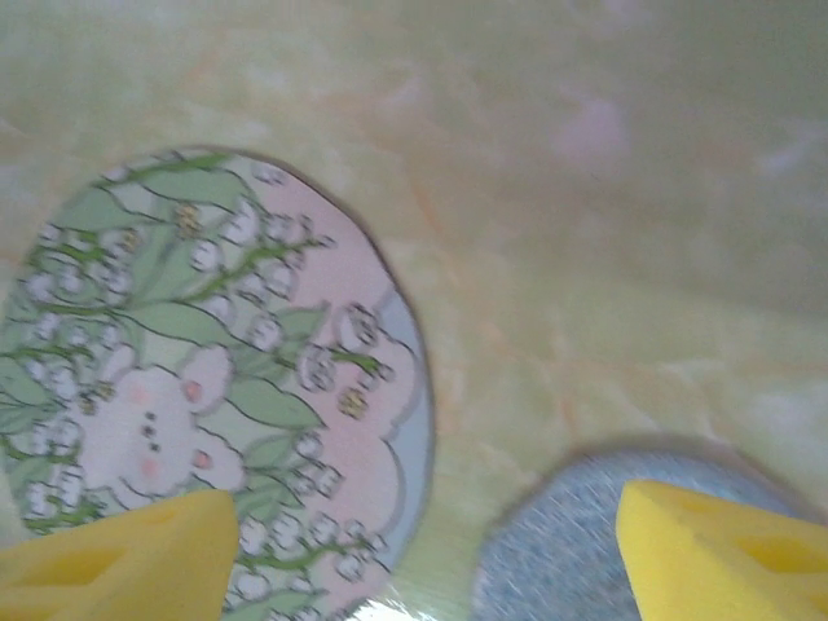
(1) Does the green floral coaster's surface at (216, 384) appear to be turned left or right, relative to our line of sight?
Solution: left
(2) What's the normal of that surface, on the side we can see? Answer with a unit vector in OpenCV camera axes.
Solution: x=-0.24, y=0.02, z=-0.97
